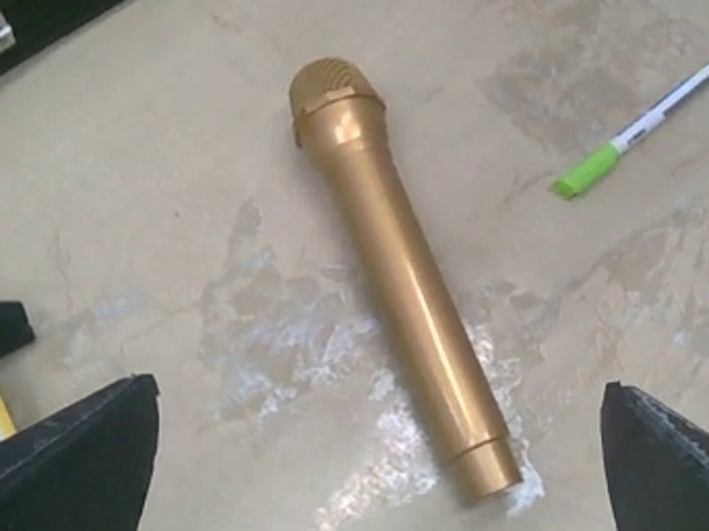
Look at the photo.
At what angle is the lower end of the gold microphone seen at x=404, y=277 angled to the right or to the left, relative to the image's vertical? right by 23 degrees
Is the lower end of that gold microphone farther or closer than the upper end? closer
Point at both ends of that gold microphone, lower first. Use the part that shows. x=495, y=493 and x=313, y=61
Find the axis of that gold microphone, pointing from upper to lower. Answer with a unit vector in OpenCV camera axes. (0.34, 0.86, -0.38)
